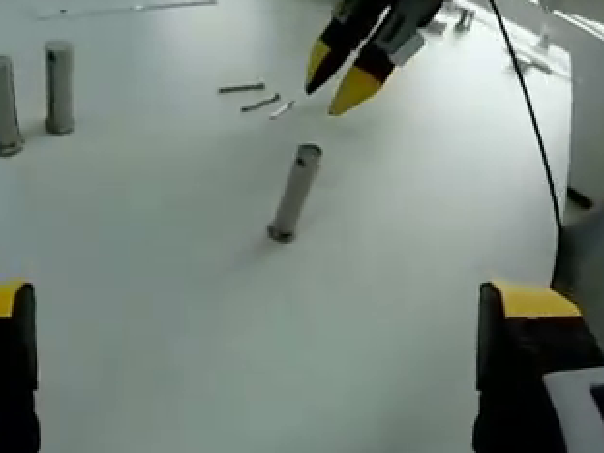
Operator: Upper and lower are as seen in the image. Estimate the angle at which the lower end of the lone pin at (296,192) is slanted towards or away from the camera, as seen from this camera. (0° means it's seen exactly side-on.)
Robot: Away by 39°
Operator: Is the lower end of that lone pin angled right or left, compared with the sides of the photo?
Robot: Left
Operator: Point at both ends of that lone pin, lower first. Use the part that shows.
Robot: (277,241) and (313,143)
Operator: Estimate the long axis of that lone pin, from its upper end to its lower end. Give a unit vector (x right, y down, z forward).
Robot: x=-0.28, y=0.69, z=0.67
